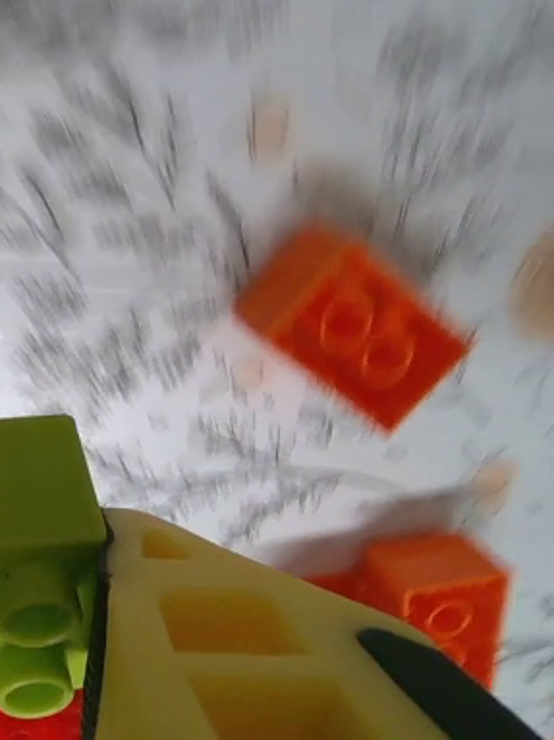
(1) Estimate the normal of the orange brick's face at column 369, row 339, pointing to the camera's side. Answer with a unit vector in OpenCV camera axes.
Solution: (0.46, 0.39, -0.80)
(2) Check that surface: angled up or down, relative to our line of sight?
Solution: Down.
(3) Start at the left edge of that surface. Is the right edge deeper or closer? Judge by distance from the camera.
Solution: Deeper.
